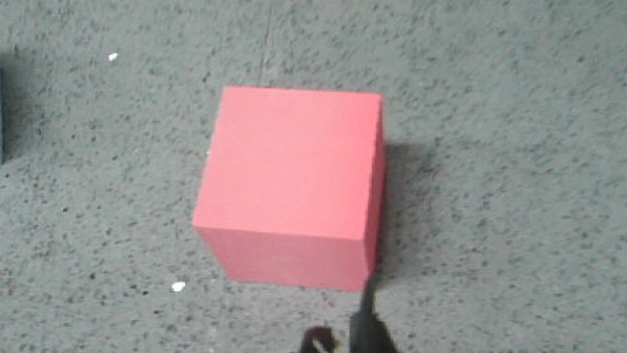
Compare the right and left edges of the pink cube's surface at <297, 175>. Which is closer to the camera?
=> right
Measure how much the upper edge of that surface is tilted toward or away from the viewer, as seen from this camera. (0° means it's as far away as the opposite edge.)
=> away by 27 degrees
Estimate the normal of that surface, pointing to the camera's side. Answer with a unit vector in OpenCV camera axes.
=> x=-0.11, y=-0.45, z=-0.89
